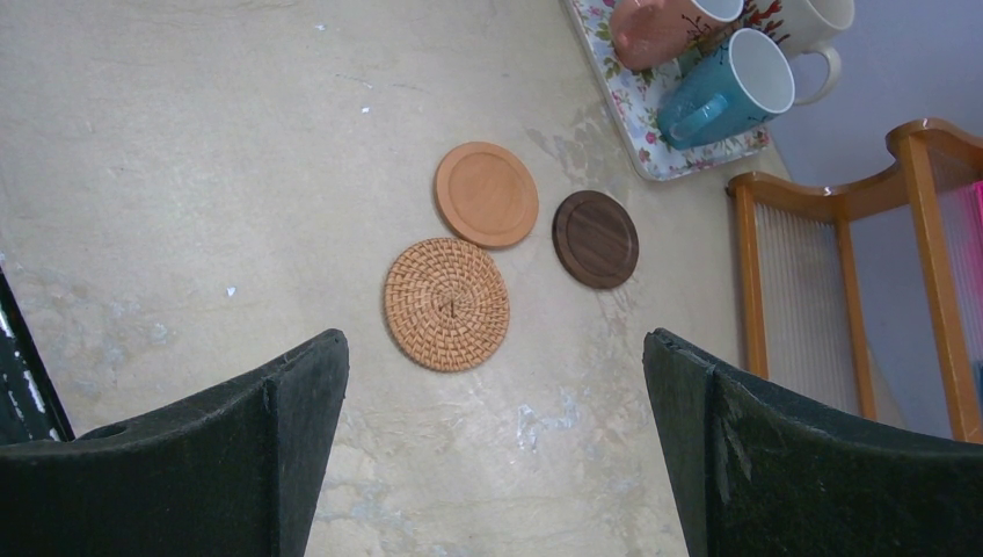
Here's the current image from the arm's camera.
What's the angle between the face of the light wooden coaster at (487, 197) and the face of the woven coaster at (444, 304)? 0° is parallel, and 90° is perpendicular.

0°.

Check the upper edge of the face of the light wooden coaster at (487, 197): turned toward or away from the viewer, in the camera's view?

Away.

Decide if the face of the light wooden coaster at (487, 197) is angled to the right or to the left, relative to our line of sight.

Right.

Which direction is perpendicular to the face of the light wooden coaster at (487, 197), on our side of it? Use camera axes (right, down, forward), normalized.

[0.41, -0.23, -0.88]

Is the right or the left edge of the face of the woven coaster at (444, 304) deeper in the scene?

Right.

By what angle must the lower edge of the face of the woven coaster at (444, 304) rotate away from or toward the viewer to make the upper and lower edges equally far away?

Turn it away from the viewer by 11°.

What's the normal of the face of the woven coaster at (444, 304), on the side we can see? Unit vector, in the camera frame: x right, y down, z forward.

[0.41, -0.23, -0.88]

